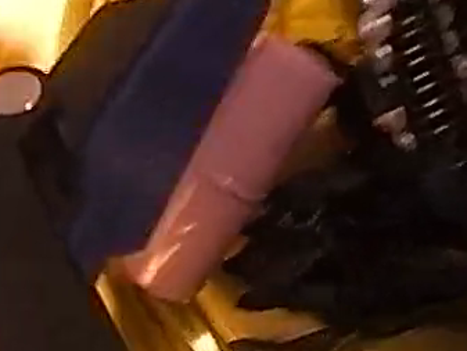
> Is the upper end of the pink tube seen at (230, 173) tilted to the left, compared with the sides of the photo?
no
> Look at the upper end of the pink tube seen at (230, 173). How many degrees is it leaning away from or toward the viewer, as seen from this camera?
19° toward
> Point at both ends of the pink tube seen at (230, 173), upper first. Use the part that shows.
(306, 47) and (157, 297)
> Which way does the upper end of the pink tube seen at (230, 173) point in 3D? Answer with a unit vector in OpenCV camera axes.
[0.50, -0.81, -0.31]
